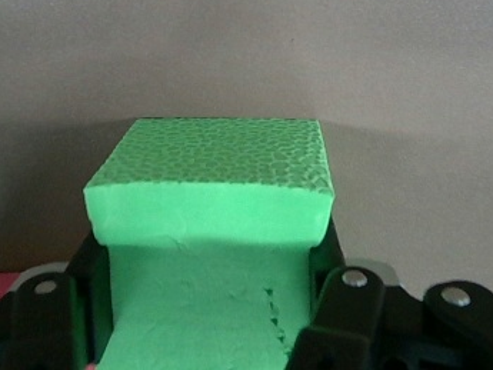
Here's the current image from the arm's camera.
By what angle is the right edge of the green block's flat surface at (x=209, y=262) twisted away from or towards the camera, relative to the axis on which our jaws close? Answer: 1 deg towards
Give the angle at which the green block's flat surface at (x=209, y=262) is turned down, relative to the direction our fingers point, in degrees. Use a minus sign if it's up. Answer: 0
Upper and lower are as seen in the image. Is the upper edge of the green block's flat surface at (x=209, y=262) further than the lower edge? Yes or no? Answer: No
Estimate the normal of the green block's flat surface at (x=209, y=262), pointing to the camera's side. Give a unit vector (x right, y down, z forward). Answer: x=-0.02, y=0.39, z=-0.92
